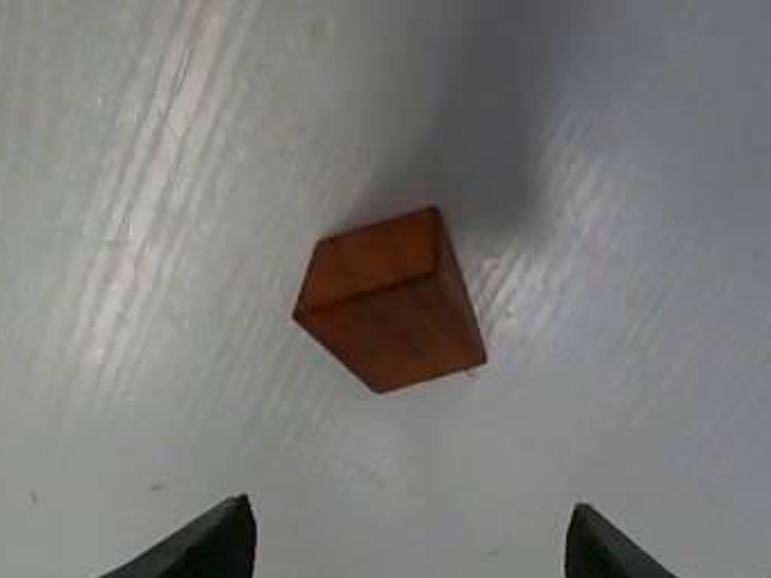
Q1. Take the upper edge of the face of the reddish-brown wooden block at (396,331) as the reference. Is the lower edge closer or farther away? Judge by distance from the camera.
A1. Farther away.

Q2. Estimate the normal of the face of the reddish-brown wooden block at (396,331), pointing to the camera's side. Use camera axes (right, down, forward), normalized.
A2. (0.19, 0.88, -0.44)

